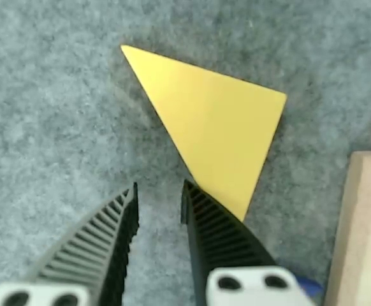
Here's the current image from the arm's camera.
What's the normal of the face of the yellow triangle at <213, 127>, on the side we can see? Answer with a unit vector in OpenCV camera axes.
(0.04, 0.18, -0.98)
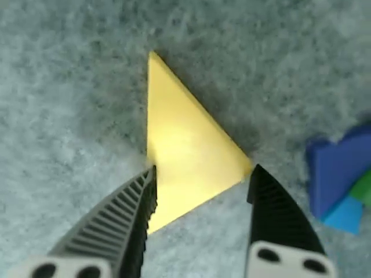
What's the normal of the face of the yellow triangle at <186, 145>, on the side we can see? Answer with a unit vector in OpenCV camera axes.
(0.05, 0.44, -0.90)
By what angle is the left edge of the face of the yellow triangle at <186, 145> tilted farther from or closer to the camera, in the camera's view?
Closer by 3 degrees
